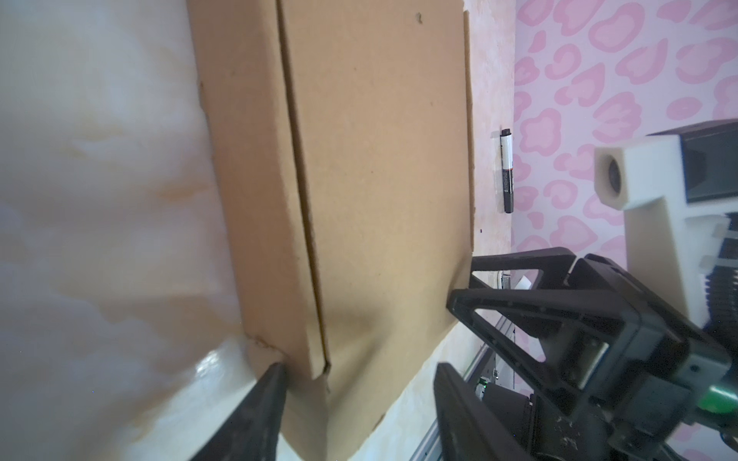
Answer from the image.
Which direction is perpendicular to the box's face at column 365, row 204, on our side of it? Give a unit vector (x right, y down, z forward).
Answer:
[0.77, 0.06, -0.64]
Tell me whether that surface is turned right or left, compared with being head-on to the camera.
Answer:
Right
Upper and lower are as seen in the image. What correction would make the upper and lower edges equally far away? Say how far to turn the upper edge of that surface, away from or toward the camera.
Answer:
0 degrees
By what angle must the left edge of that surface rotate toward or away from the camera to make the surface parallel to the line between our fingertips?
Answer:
Turn it 47 degrees away from the camera
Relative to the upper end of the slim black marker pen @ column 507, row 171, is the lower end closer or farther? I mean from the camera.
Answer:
Farther
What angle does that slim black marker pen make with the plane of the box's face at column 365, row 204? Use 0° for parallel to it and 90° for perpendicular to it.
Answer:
0 degrees
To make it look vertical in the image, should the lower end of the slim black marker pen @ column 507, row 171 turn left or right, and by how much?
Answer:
Turn it 2 degrees left
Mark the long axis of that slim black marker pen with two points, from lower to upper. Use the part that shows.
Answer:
column 509, row 213 and column 505, row 128
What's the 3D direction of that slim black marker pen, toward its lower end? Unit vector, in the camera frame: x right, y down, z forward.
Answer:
[0.24, 0.89, 0.38]
